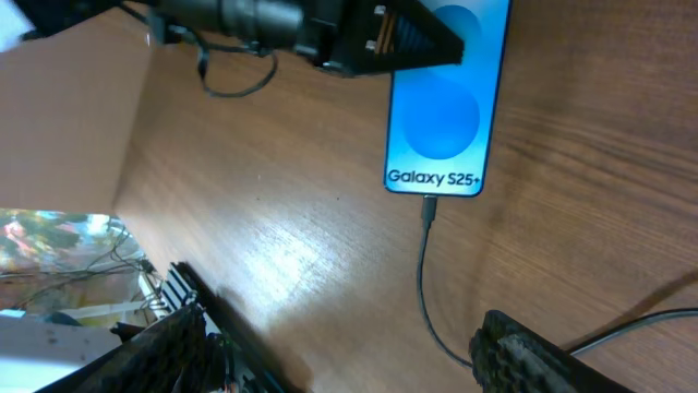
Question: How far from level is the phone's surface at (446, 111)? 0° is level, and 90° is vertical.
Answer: 31 degrees.

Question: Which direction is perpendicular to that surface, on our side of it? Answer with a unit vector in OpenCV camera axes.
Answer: (-0.17, 0.14, -0.97)

